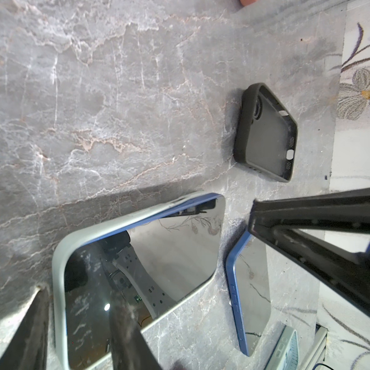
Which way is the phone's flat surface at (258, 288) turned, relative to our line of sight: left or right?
right
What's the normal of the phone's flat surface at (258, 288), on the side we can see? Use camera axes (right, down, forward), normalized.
x=0.88, y=-0.02, z=-0.48
